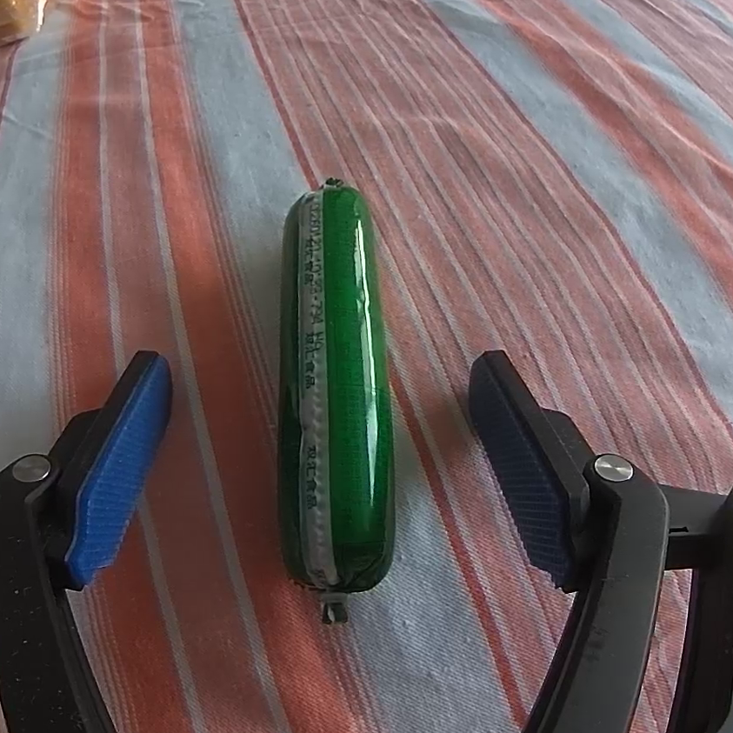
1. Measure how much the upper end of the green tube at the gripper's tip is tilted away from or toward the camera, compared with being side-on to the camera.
Away by 21°.
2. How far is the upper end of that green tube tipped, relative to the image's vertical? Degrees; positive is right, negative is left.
-3
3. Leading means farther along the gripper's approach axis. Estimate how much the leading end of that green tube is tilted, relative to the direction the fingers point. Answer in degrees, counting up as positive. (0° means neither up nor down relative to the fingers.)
39
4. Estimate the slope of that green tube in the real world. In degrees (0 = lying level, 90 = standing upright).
2°.
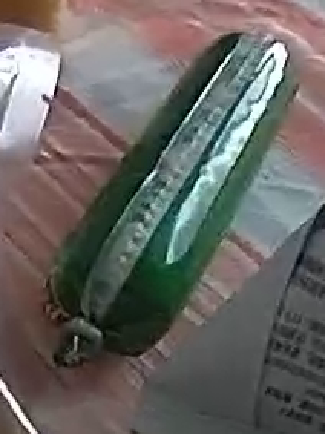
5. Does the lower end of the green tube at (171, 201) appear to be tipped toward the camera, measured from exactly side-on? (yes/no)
Yes.
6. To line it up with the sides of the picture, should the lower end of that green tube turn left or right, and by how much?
Turn it right by 31°.
